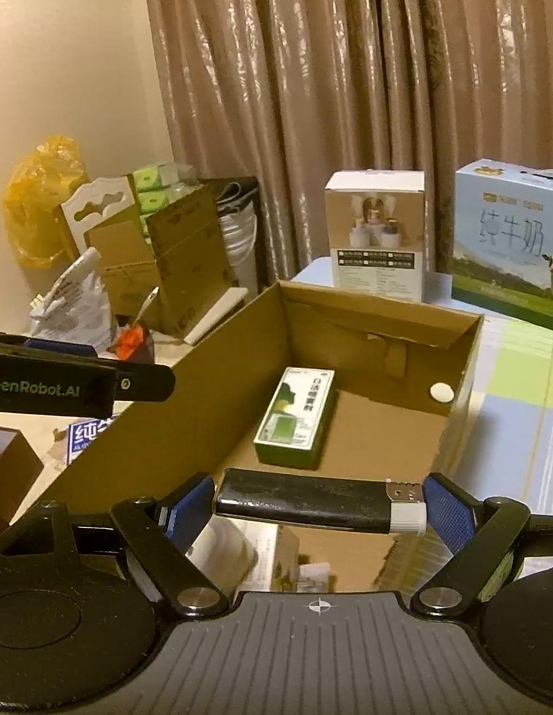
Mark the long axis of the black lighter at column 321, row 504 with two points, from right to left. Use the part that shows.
column 428, row 510 and column 216, row 492

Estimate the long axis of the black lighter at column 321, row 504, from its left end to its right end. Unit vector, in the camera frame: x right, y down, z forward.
[0.98, 0.07, -0.16]

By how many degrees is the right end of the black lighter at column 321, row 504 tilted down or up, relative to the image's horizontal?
5° down

